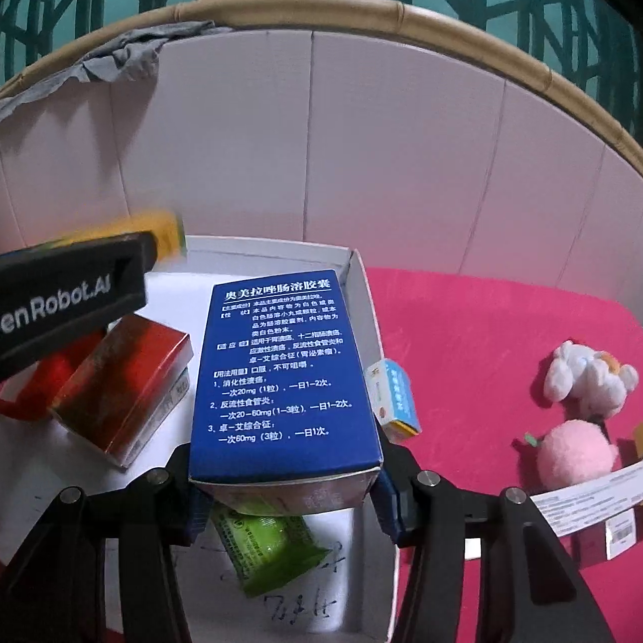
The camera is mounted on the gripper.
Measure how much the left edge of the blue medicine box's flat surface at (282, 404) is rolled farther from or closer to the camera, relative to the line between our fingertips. 7° farther from the camera.
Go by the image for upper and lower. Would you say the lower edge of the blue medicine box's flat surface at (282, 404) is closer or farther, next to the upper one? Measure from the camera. Closer.
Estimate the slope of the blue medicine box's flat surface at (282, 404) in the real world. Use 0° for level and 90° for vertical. 10°.
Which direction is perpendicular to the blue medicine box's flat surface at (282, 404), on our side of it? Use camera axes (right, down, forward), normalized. [-0.04, -0.69, -0.73]
